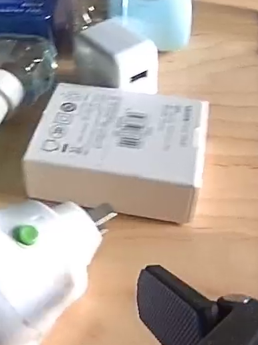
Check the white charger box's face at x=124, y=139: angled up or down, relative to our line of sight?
Up.

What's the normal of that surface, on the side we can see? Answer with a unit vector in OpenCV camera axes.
[0.04, -0.69, -0.73]

